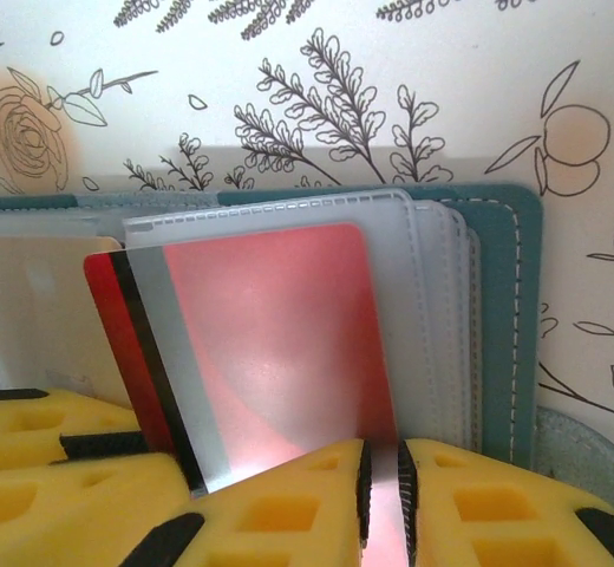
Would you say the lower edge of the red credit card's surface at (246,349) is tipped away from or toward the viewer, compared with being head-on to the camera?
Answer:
away
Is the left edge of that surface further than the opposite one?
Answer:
yes
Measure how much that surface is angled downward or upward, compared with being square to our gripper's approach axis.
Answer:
up by 4 deg
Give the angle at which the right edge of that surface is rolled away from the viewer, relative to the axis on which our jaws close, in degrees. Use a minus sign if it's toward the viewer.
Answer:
-10
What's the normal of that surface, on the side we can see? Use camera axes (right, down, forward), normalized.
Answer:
(-0.31, 0.36, -0.88)
